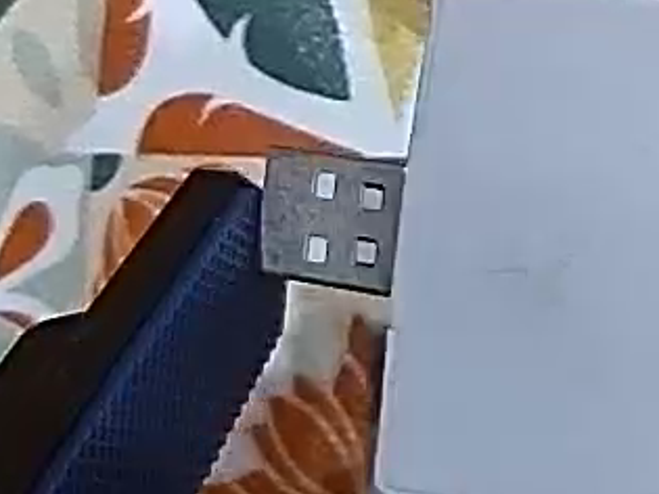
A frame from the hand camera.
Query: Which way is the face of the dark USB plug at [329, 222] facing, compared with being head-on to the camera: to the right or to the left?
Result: to the left
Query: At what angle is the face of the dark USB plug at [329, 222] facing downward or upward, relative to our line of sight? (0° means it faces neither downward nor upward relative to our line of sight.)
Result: 2° upward
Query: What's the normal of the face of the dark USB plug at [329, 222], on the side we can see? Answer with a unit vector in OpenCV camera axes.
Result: x=-0.32, y=-0.01, z=-0.95
